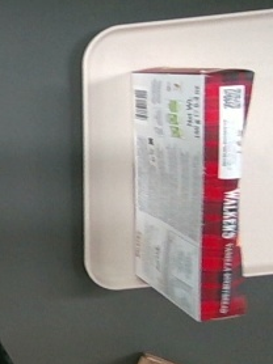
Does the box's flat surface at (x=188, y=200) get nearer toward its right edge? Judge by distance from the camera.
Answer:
yep
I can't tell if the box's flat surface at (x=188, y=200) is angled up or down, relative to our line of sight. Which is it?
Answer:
down
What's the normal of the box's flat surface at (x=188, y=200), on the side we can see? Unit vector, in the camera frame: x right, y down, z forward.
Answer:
[-0.87, 0.13, -0.47]
